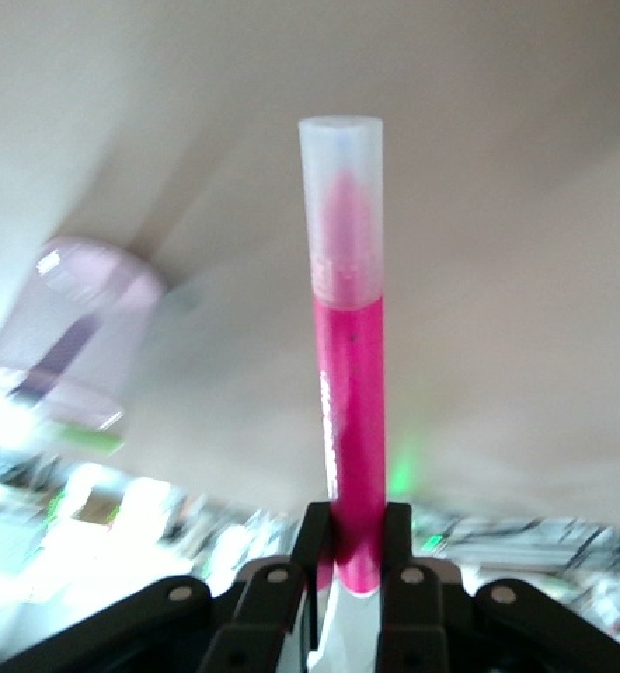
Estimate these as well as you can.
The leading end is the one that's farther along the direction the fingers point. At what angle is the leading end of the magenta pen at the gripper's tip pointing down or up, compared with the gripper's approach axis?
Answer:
69° down.
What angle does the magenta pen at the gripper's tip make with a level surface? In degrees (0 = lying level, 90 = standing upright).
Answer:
35°.
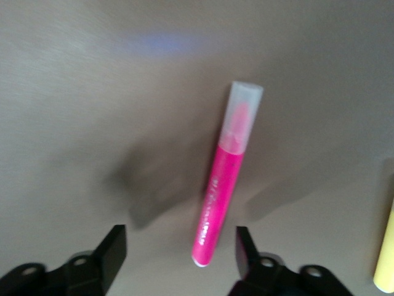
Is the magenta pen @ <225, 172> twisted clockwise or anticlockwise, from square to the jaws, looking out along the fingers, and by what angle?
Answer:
12° clockwise.
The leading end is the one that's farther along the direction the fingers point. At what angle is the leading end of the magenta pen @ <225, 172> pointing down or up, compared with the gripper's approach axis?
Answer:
71° down.
